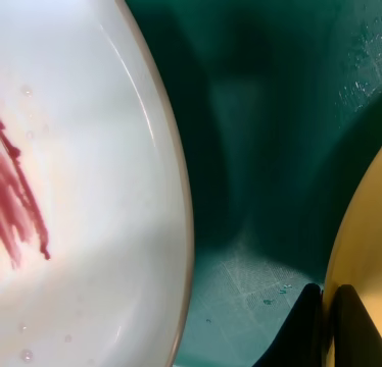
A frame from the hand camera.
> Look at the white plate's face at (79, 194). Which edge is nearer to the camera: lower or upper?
Upper.
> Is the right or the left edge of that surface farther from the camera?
Left.
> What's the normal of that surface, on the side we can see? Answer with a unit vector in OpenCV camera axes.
(-0.29, 0.24, -0.93)
